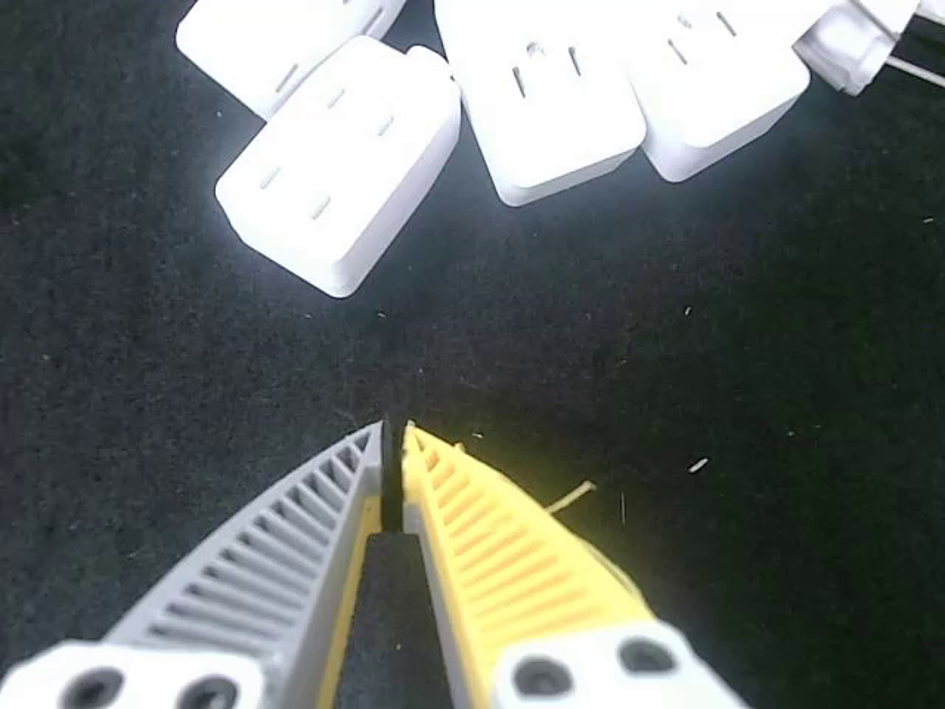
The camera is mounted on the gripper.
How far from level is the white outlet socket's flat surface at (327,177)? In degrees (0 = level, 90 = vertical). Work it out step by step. Normal (right, down, forward): (0.00, -0.23, -0.97)
Up: (0.00, -0.15, -0.99)
Result: 4 degrees.
